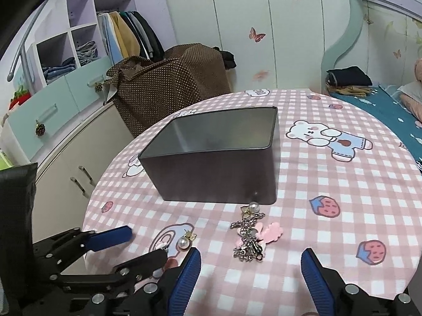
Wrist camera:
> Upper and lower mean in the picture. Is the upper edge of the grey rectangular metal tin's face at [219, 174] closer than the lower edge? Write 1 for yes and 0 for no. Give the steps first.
Normal (right, down, forward): x=-0.31, y=0.59, z=-0.74
Result: 1
